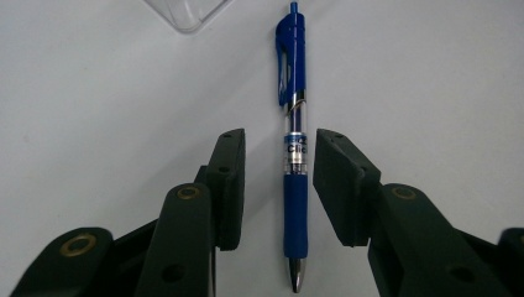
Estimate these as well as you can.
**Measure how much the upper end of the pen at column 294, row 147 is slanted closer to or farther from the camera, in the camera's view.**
13 degrees farther.

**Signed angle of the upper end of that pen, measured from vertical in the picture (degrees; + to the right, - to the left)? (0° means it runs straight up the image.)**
-1

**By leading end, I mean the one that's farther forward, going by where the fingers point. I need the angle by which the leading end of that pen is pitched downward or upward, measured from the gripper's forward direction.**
63 degrees up.

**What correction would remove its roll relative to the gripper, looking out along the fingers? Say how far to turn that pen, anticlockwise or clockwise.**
0 degrees.

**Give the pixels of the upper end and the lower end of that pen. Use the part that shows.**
column 290, row 3 and column 297, row 292

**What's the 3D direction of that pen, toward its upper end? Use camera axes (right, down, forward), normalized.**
x=0.00, y=-0.99, z=0.17

